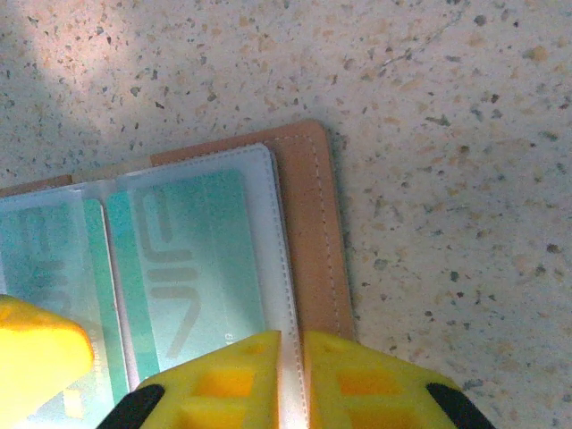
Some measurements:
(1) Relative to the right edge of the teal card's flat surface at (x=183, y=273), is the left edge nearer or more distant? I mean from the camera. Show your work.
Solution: Normal (right, down, forward): x=-0.38, y=0.09, z=-0.92
Result: more distant
